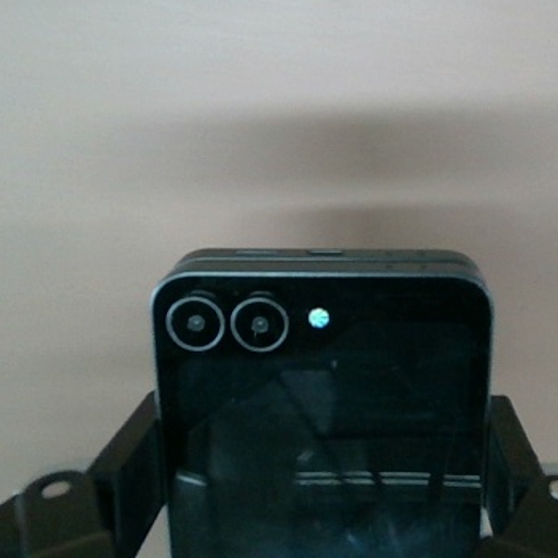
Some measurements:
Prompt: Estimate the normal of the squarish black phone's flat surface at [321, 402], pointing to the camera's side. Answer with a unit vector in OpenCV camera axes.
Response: [-0.14, 0.31, -0.94]

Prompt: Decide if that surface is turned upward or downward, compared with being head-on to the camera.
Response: down

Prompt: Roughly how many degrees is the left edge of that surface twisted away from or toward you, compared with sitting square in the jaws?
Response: 0°

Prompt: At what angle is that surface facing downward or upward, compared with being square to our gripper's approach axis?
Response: down by 5°

